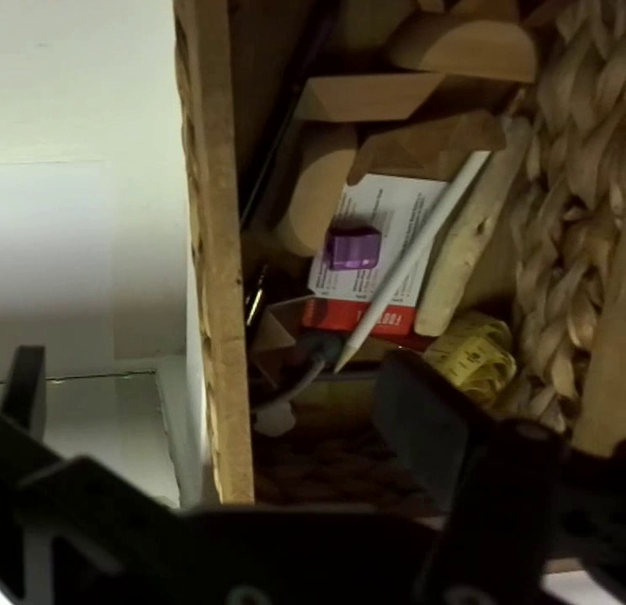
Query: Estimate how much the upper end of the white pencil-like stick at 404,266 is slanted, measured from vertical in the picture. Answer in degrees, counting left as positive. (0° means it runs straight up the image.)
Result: -34
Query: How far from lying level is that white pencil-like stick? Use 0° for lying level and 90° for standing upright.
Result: 5 degrees
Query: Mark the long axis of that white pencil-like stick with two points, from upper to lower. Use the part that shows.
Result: 482,148 and 334,371
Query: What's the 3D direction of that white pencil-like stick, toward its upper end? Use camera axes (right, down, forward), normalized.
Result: (0.50, -0.85, -0.14)
